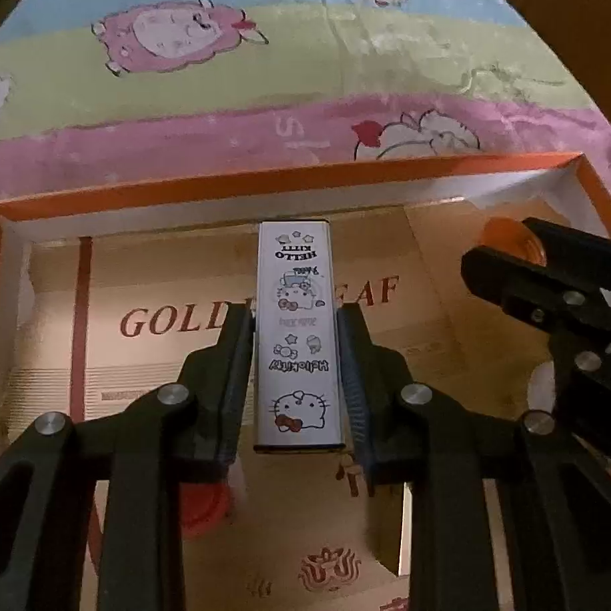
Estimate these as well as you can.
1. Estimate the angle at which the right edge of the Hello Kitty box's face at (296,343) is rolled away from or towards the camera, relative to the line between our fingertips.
3° away
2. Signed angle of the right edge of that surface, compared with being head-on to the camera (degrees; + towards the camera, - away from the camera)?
-4
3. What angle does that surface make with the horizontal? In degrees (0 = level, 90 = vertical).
3°
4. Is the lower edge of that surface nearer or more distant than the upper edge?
nearer
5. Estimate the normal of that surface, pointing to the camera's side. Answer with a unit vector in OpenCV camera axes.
(0.08, -0.43, -0.90)
